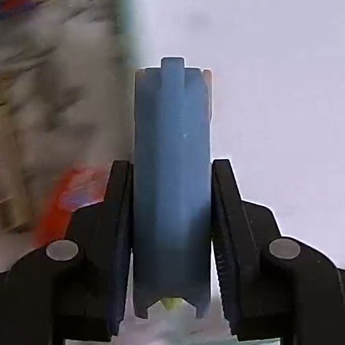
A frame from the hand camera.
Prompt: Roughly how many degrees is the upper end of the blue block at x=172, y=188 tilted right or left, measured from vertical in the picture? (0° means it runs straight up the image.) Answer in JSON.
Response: {"direction": "right", "degrees": 2}

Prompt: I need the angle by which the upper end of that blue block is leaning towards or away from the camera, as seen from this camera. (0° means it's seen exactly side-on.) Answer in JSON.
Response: {"direction": "away", "degrees": 1}

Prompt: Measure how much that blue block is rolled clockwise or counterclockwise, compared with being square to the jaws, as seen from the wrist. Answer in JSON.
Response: {"direction": "clockwise", "degrees": 2}

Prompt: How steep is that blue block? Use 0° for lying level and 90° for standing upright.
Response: 5°

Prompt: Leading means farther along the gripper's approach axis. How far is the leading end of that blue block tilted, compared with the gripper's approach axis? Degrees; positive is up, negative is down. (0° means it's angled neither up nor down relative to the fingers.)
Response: 57

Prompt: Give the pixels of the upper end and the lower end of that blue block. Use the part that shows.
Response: x=176, y=57 and x=168, y=317

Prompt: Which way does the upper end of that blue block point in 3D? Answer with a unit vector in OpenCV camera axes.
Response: (0.03, -1.00, 0.06)

